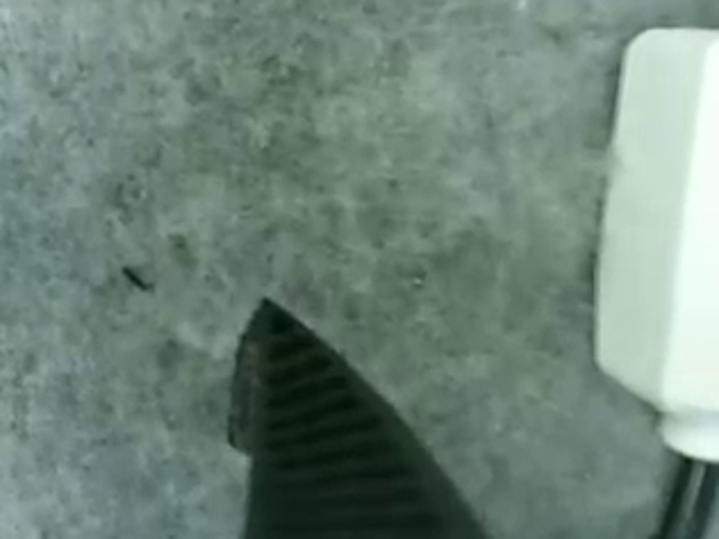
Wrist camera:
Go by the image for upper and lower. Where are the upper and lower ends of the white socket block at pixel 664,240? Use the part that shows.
672,29 and 656,453
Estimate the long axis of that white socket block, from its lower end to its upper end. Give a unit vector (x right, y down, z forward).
(0.07, -1.00, -0.01)
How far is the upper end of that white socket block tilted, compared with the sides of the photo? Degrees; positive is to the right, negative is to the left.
2
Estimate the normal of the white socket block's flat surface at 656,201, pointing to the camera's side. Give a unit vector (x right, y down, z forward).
(-0.91, -0.09, -0.40)
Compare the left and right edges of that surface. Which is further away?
Left.
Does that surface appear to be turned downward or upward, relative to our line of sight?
Up.
